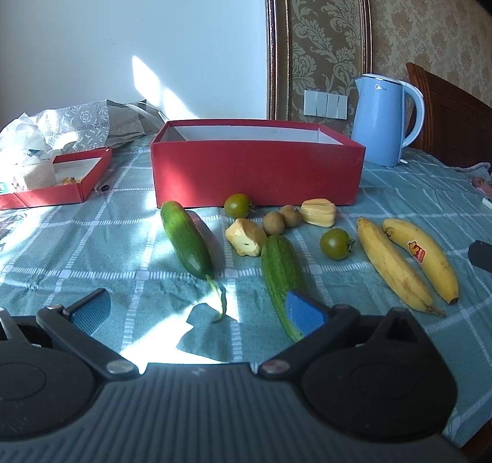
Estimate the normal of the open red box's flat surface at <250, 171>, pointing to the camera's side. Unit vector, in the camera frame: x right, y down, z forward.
(0.15, 0.53, -0.83)
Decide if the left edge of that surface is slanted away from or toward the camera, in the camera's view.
Toward
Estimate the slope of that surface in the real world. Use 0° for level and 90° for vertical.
88 degrees
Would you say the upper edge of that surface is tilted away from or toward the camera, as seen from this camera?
Toward
